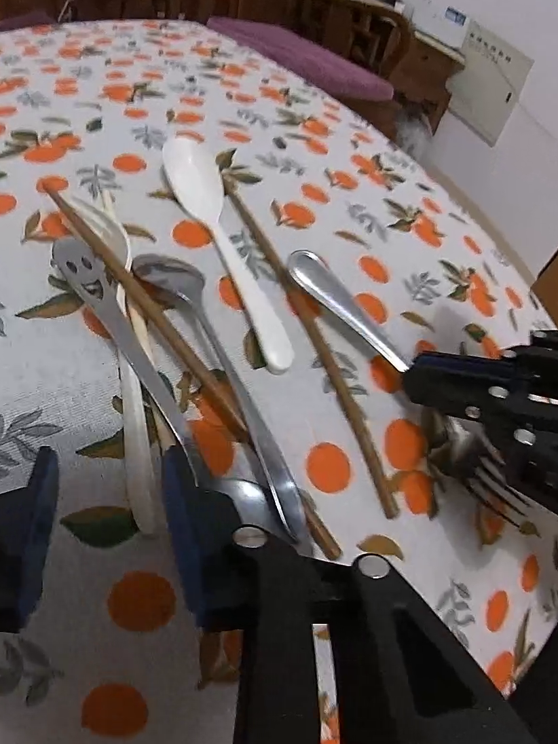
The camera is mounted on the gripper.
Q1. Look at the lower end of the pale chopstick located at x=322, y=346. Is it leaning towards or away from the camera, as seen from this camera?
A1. Towards

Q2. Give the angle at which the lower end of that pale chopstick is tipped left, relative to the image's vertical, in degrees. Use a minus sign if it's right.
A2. -27

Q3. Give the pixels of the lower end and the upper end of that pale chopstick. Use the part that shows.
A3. x=393, y=518 and x=226, y=185

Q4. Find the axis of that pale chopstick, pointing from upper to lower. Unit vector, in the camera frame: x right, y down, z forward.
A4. [0.39, 0.85, -0.35]

